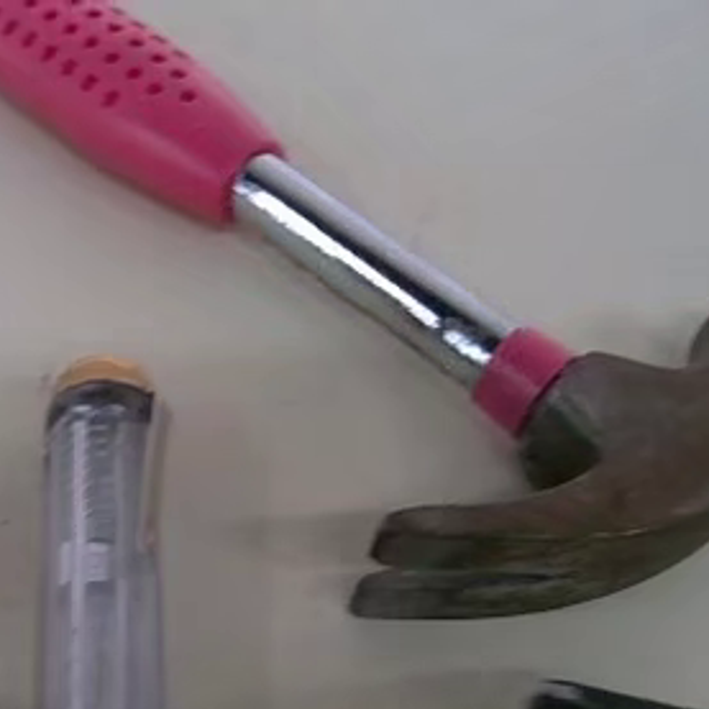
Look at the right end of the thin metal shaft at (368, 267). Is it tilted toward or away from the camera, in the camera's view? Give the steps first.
Ends: right (493, 357); left (241, 176)
Axis, left to right (right, down, forward): x=0.75, y=0.57, z=-0.34
Result: toward
